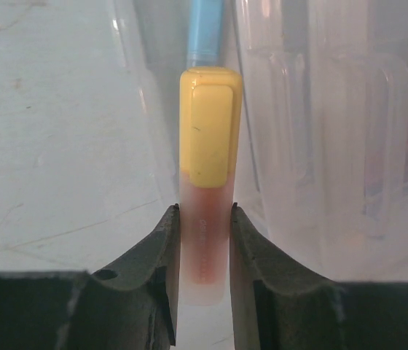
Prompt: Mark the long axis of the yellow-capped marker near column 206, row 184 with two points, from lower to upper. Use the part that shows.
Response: column 202, row 303 and column 211, row 67

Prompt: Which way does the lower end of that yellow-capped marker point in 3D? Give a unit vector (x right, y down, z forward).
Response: (-0.03, 0.90, 0.43)

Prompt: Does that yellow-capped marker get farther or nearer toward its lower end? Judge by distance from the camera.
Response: farther

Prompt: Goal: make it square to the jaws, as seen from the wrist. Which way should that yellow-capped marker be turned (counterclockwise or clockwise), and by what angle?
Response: turn it CCW by 2 degrees

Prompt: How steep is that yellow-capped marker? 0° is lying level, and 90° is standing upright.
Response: 5 degrees

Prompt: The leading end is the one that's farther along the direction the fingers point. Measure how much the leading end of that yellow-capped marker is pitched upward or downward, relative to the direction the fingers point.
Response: up by 64 degrees

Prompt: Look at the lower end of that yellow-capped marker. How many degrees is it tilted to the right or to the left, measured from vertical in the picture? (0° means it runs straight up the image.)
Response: left by 2 degrees

